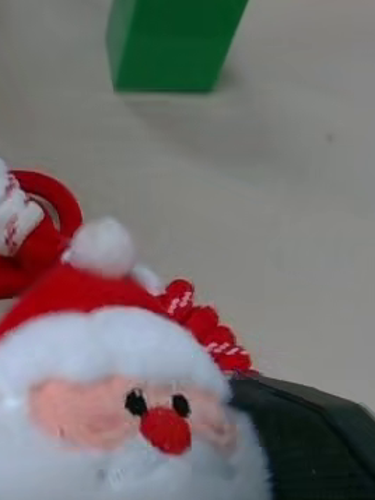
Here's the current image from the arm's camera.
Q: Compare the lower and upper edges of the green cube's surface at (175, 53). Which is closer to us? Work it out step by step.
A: Normal (right, down, forward): x=0.13, y=0.77, z=-0.63
Result: The upper edge.
